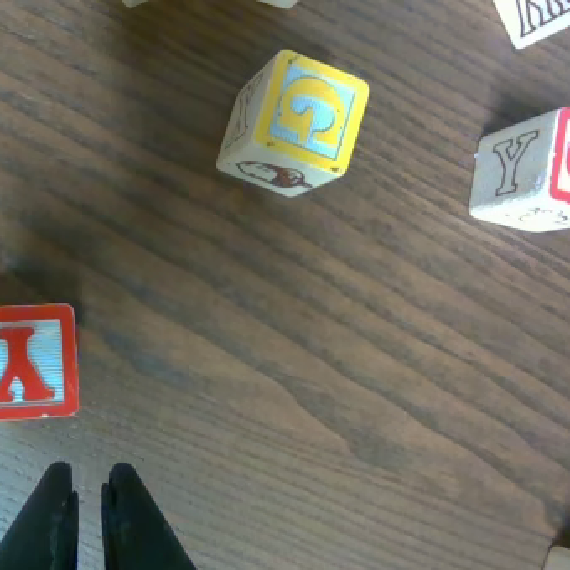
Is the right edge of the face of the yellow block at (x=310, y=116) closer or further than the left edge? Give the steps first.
Normal (right, down, forward): x=0.40, y=-0.03, z=-0.92
Result: further
